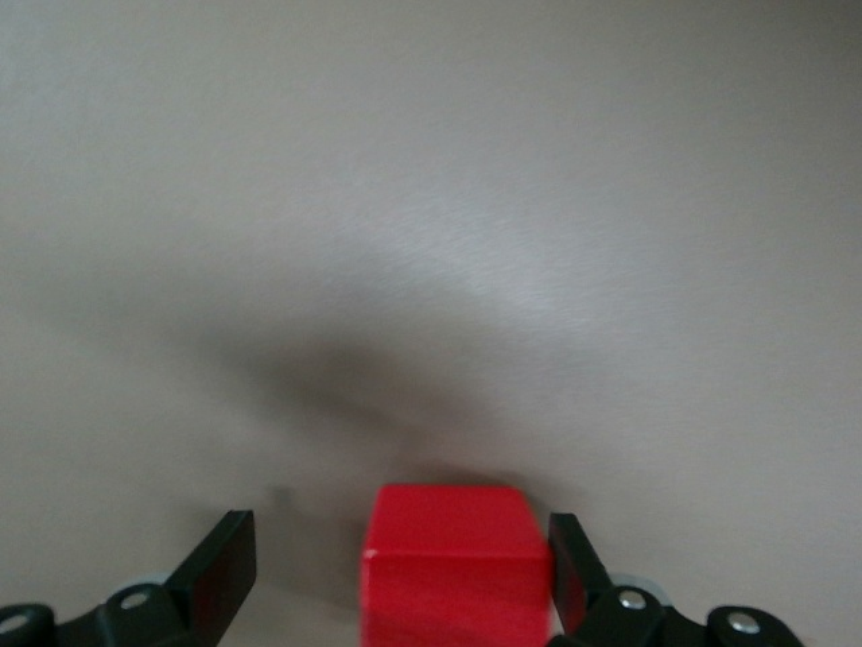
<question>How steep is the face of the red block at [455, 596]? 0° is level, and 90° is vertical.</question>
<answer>3 degrees</answer>
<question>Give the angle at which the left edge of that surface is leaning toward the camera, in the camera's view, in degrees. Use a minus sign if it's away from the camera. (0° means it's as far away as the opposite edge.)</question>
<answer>4</answer>
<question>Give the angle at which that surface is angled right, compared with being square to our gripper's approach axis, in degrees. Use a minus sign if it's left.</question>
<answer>2</answer>
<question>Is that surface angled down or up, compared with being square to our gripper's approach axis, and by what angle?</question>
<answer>down by 1 degree</answer>
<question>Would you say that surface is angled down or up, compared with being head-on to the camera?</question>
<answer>down</answer>
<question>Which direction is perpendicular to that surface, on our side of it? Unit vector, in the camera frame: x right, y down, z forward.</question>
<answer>(0.02, 0.10, -0.99)</answer>
